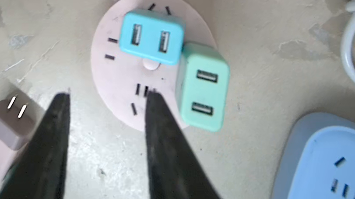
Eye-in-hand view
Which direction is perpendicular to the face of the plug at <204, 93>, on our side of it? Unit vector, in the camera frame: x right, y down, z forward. [0.02, 0.32, -0.95]
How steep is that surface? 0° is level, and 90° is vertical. 4°
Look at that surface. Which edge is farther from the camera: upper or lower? lower
